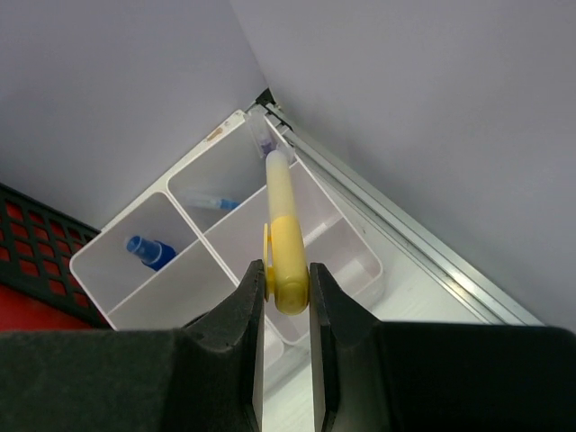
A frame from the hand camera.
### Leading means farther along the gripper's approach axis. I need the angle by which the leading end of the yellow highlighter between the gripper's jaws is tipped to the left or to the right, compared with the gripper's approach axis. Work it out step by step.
Ends: upper (277, 150); lower (291, 315)
Axis, lower to upper (right, down, forward): (-0.06, -0.58, 0.81)
Fingers: (0.00, -0.74, 0.67)
Result: To the left by 4 degrees.

